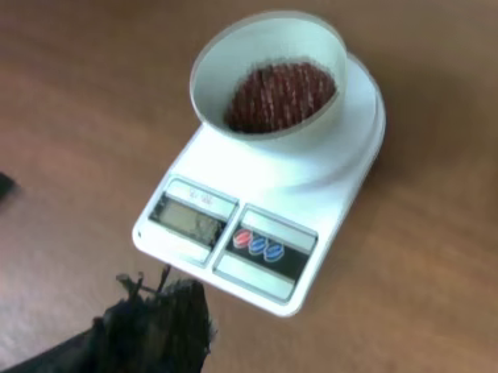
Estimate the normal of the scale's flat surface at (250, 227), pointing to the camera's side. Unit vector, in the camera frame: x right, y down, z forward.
[-0.42, -0.31, -0.85]
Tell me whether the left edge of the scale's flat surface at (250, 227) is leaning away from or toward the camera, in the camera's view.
Away
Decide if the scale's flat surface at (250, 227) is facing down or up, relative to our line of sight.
Up
